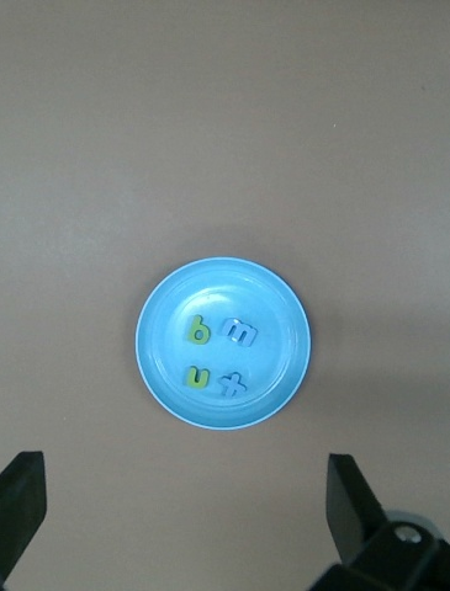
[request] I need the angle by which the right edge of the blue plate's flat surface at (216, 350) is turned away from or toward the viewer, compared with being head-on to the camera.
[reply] toward by 1°
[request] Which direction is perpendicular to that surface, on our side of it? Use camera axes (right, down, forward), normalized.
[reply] [0.00, 0.04, -1.00]
